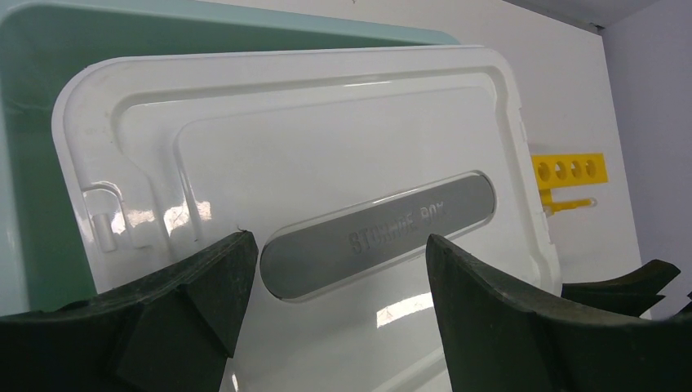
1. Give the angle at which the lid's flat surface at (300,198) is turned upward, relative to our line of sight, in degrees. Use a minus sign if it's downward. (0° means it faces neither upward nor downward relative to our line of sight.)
8
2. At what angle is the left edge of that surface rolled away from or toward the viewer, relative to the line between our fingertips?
29 degrees toward.
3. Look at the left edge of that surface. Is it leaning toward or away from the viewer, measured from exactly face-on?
Toward.
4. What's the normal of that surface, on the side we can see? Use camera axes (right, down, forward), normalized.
[0.46, -0.13, -0.88]
